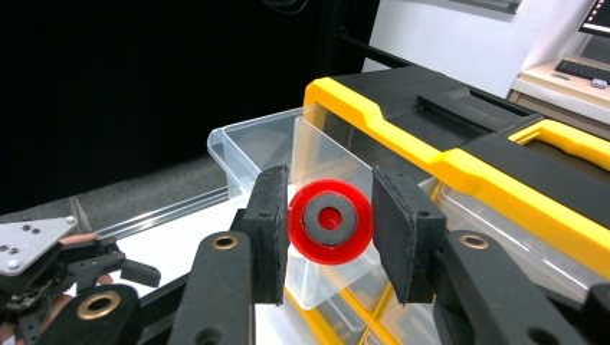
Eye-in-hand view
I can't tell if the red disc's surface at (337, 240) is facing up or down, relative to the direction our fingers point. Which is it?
up
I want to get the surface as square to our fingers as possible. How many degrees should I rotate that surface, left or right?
turn it right by 1 deg
